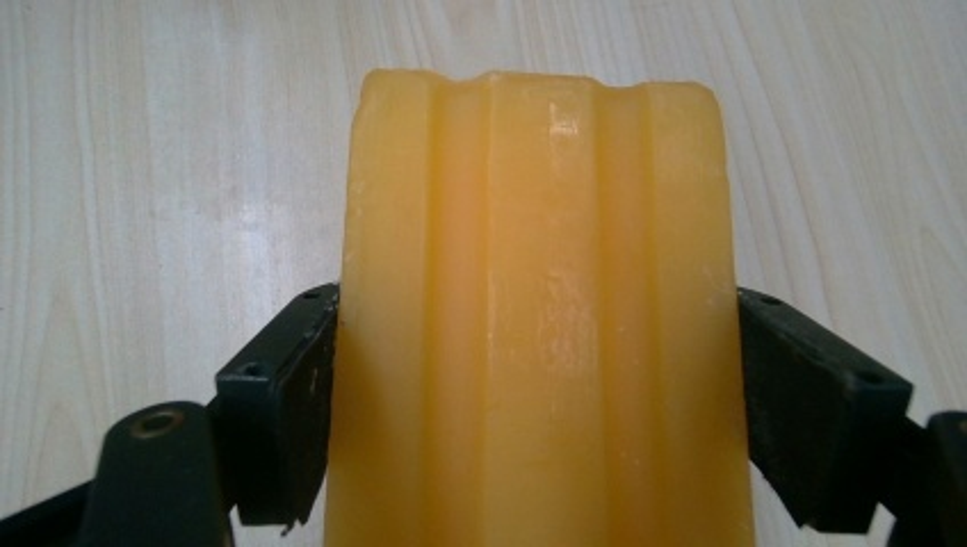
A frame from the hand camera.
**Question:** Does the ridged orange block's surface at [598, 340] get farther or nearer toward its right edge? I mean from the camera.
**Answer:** farther

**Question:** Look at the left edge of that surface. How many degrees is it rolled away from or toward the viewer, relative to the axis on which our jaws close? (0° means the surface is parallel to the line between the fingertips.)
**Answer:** toward by 4 deg

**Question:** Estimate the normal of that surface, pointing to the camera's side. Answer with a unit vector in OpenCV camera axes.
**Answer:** x=0.09, y=-0.18, z=-0.98

